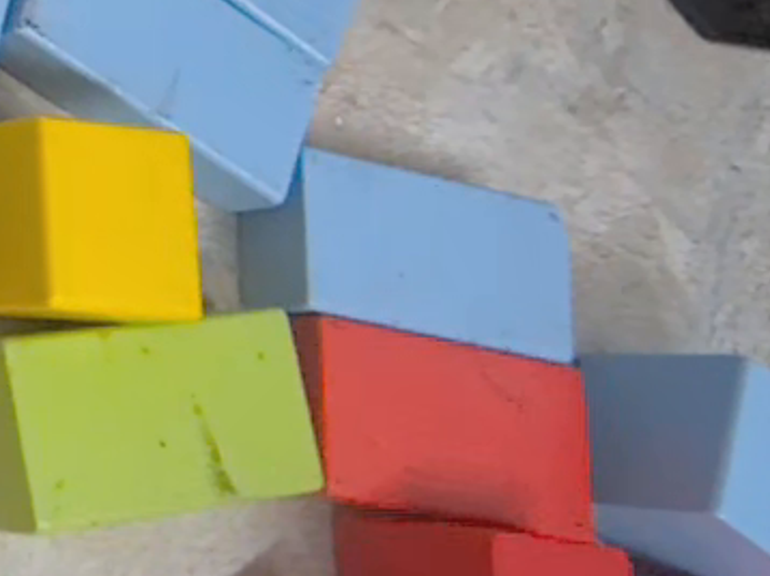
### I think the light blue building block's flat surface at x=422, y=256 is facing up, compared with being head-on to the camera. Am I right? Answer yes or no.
yes

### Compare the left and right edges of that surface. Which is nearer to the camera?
the left edge

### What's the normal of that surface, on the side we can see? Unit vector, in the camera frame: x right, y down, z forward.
[0.75, -0.10, -0.66]

